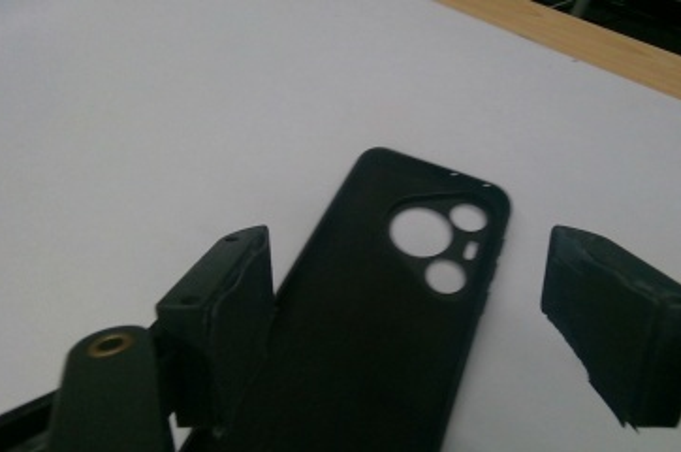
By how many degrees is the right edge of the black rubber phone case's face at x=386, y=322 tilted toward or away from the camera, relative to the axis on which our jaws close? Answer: 2 degrees away
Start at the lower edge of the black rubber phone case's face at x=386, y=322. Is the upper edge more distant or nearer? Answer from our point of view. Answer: More distant
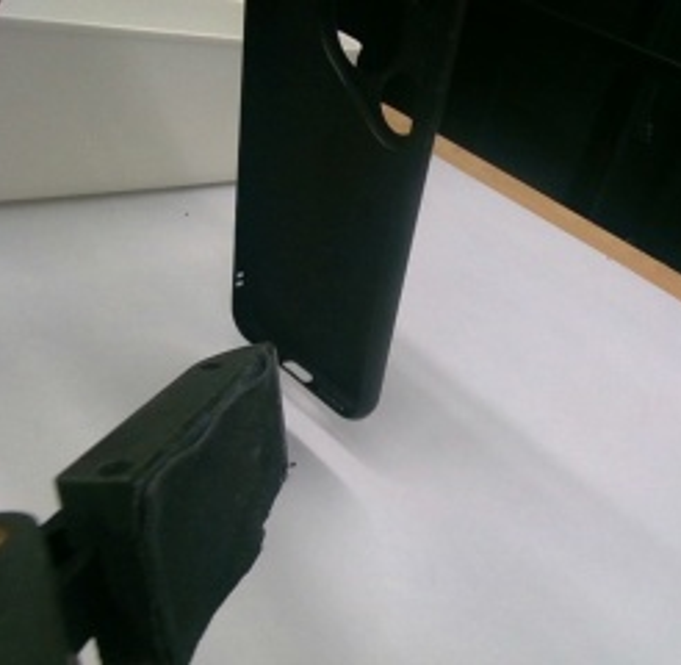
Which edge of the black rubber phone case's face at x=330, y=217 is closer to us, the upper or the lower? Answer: Upper
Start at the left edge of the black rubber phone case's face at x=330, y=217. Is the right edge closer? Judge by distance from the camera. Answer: Yes
